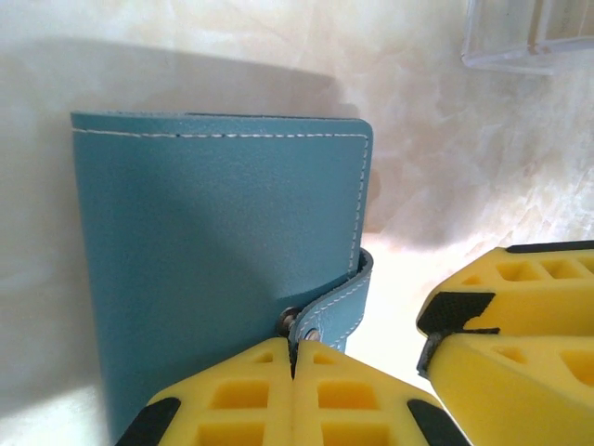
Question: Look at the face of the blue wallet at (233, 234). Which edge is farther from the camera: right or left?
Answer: right

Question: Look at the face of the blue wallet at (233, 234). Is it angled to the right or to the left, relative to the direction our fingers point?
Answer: right

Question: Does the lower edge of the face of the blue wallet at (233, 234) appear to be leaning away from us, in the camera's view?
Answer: yep

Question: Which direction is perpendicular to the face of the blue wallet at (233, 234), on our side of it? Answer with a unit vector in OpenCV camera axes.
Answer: x=0.62, y=0.27, z=-0.74

